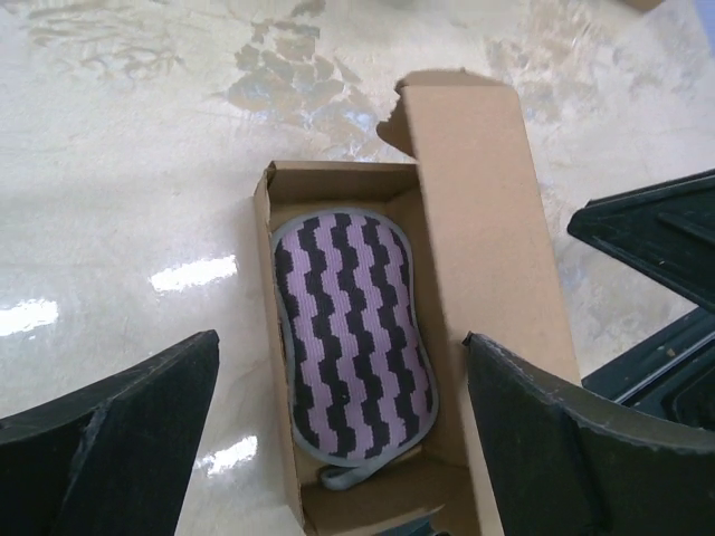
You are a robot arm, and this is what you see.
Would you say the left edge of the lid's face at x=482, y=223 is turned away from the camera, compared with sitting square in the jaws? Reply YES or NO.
NO
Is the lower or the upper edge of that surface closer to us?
The lower edge
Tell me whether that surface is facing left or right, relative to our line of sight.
Right
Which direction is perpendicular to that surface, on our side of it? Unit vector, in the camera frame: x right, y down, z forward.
(0.26, -0.18, -0.95)
